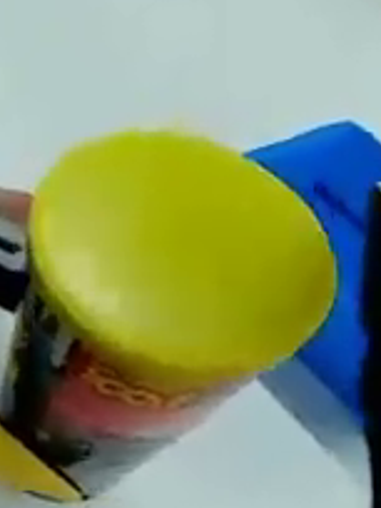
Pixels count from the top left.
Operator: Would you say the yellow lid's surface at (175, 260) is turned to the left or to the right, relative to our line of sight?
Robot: right
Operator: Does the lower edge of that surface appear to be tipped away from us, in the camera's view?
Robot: no
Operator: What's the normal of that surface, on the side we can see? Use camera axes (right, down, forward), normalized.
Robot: x=0.33, y=-0.46, z=-0.82
